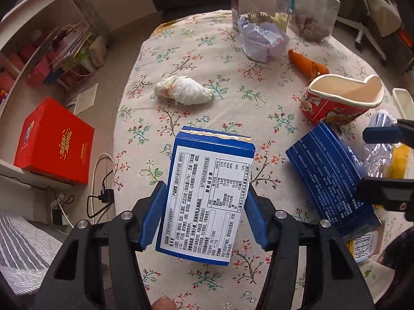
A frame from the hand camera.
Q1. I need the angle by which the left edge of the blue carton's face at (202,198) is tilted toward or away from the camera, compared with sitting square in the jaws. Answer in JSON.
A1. {"direction": "away", "degrees": 5}

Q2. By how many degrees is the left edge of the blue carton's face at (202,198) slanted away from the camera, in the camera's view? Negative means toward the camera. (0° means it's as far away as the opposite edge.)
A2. 5

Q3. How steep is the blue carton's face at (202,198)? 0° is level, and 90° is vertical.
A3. 13°.

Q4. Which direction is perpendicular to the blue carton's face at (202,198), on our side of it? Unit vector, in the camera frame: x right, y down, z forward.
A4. (-0.06, -0.09, -0.99)

